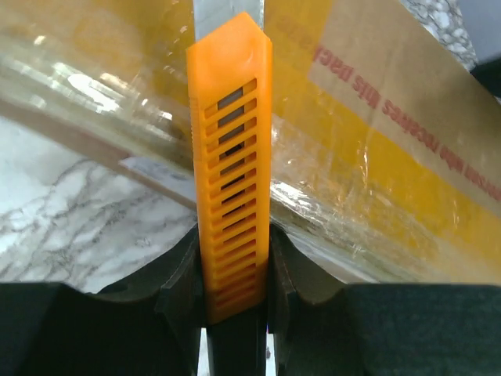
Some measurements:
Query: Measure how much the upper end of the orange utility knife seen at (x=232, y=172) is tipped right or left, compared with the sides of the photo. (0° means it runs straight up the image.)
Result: left by 1 degree
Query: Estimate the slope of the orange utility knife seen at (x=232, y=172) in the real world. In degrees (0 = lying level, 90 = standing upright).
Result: 25 degrees
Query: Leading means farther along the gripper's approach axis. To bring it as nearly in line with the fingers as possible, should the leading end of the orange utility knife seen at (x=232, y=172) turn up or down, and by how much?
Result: turn it down by 63 degrees
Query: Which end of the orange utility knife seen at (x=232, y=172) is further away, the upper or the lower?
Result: lower
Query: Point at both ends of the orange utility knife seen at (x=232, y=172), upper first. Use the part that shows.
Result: (x=229, y=12) and (x=234, y=324)
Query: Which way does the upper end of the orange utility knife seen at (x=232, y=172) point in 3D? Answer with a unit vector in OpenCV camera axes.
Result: [0.01, -0.92, -0.38]
